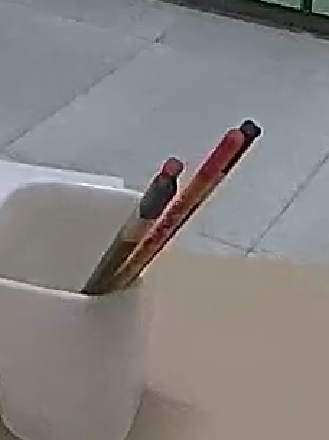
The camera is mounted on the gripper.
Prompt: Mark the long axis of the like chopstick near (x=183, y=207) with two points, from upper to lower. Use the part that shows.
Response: (x=252, y=121) and (x=111, y=290)

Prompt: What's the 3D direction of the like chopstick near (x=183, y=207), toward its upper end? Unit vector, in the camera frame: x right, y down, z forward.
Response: x=0.42, y=-0.52, z=-0.74

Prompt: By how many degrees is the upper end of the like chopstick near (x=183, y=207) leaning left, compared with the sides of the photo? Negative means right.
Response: -40

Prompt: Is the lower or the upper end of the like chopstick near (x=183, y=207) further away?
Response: Lower.

